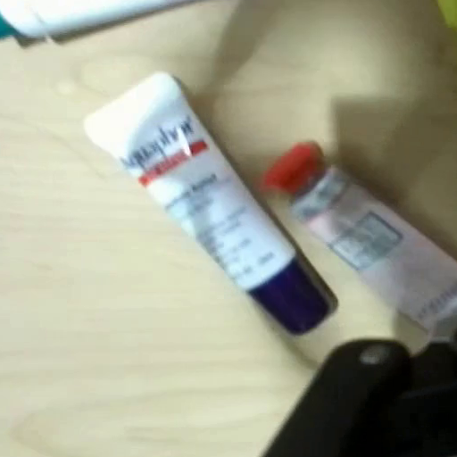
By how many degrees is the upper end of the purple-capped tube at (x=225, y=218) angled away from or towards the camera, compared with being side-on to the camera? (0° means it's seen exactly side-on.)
towards by 1 degree
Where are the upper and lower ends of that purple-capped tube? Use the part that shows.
(x=118, y=95) and (x=319, y=326)
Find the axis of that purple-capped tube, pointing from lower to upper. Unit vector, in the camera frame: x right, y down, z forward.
x=-0.62, y=-0.79, z=-0.03
